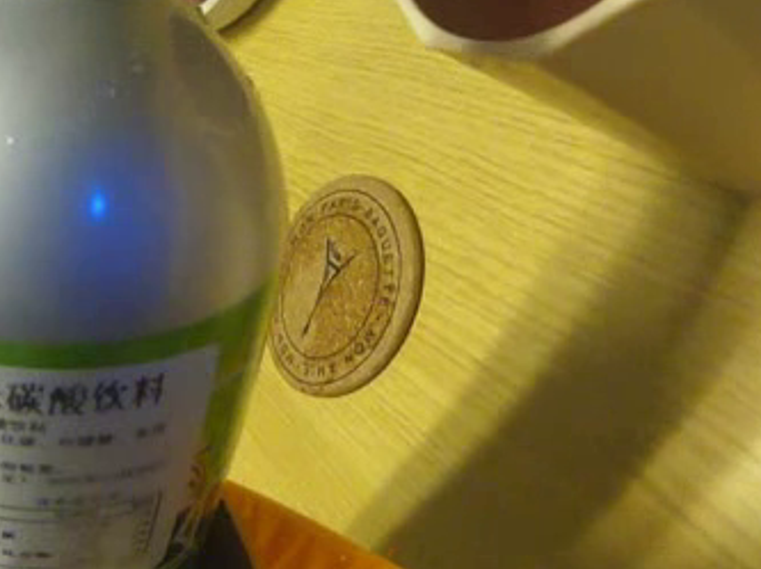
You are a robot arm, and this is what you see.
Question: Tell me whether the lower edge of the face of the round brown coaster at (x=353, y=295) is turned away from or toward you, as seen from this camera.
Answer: toward

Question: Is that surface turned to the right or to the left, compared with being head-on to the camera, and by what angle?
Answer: left by 47 degrees

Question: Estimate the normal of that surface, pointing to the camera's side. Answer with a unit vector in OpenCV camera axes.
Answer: [-0.69, -0.23, -0.69]

